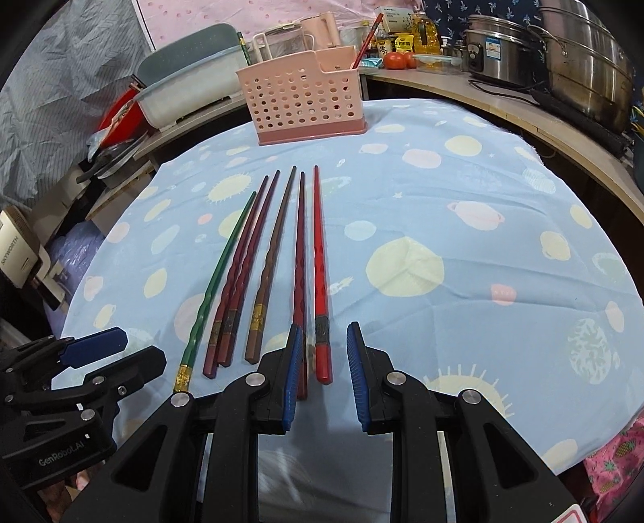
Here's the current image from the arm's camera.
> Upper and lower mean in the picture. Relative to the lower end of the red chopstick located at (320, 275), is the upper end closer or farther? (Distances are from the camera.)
Farther
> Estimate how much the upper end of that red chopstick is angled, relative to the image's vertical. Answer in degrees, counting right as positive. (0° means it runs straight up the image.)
-2
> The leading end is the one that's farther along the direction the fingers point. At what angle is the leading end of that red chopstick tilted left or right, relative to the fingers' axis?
3 degrees left
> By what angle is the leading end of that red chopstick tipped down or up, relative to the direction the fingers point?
34 degrees up
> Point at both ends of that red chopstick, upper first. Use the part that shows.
(316, 165) and (324, 384)
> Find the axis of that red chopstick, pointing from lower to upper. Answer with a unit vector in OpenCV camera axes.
x=-0.04, y=-0.73, z=0.69
